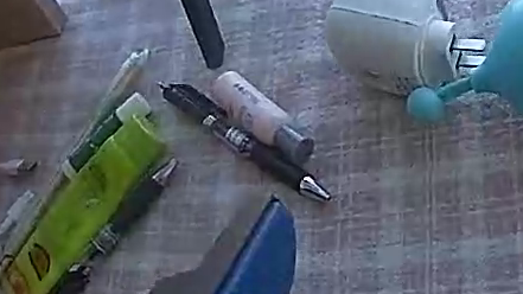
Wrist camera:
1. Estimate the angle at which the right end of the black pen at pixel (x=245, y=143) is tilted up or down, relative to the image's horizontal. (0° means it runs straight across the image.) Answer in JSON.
{"direction": "down", "degrees": 36}
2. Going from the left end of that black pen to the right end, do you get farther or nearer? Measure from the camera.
Nearer
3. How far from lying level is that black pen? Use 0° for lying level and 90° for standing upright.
0 degrees
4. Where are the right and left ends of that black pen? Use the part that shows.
(x=328, y=202) and (x=164, y=82)
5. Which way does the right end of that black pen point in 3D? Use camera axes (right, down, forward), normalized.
x=0.63, y=0.43, z=-0.64
